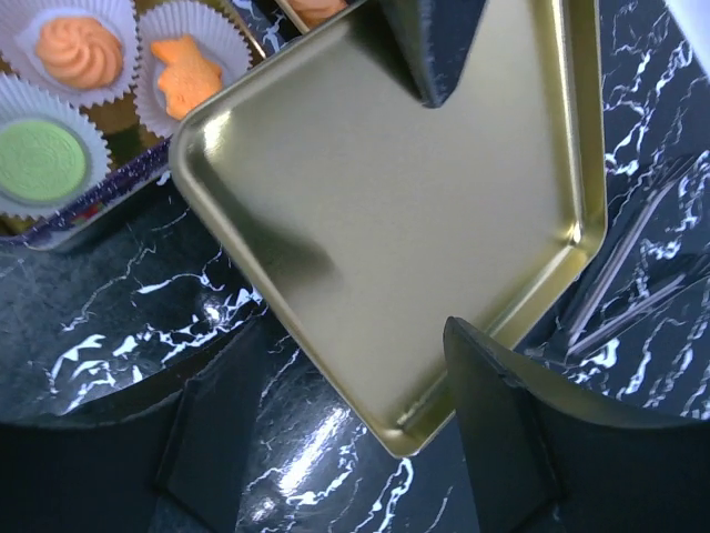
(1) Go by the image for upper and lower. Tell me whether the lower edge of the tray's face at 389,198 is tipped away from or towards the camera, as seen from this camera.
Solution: Away
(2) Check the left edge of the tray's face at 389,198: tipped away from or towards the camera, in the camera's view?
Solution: Towards
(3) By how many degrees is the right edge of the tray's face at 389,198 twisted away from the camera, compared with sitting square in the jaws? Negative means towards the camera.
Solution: 38
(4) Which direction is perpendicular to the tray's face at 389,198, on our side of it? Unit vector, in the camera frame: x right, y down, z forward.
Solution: [0.61, 0.28, -0.74]
